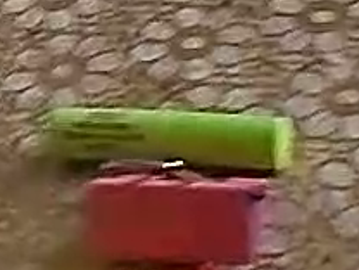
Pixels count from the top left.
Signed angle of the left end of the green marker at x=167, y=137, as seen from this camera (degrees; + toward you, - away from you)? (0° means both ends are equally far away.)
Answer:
-15
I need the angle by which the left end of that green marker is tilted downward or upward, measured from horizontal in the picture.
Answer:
4 degrees upward
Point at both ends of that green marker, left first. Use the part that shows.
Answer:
x=39, y=128 and x=294, y=147
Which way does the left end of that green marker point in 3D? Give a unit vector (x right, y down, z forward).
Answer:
(-0.97, -0.07, 0.25)
